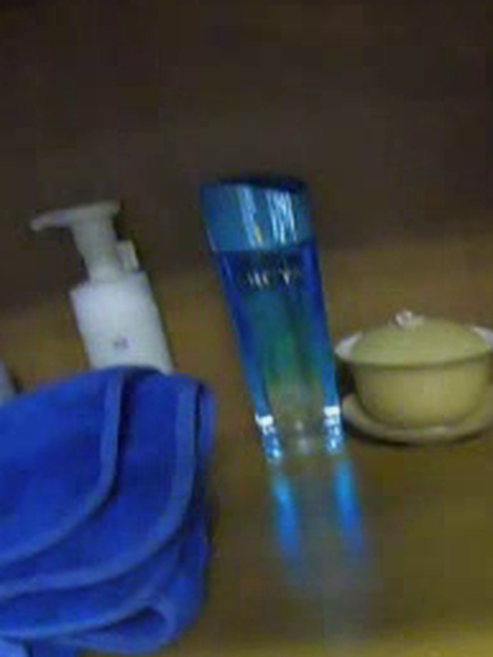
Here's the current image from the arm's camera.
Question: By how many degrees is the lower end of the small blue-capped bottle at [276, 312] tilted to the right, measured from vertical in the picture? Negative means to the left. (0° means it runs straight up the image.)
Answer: 13

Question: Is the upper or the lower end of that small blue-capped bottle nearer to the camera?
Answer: the upper end

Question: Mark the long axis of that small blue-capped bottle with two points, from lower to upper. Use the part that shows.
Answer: [307, 452] and [245, 175]

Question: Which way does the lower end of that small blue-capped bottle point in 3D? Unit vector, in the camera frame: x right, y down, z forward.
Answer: [0.19, 0.94, 0.29]

